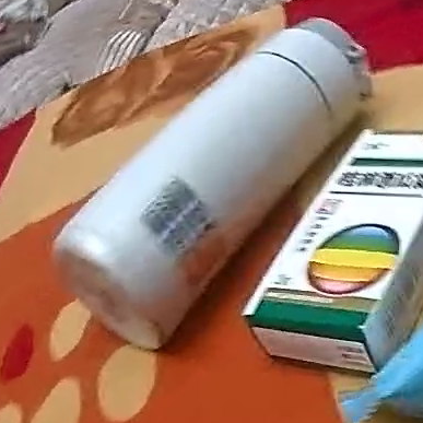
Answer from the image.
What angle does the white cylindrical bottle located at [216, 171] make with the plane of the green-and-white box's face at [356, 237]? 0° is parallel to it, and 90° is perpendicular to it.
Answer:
1 deg
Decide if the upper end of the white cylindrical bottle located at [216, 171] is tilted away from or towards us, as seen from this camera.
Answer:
away
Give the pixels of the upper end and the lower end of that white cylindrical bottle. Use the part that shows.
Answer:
[355, 41] and [94, 315]
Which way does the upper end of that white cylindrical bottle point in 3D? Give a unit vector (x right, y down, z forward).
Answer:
(0.61, -0.66, 0.44)
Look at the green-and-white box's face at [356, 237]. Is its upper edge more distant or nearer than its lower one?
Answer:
more distant
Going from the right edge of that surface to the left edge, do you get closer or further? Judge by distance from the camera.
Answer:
further
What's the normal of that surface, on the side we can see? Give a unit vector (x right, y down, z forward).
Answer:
(-0.44, -0.74, -0.52)
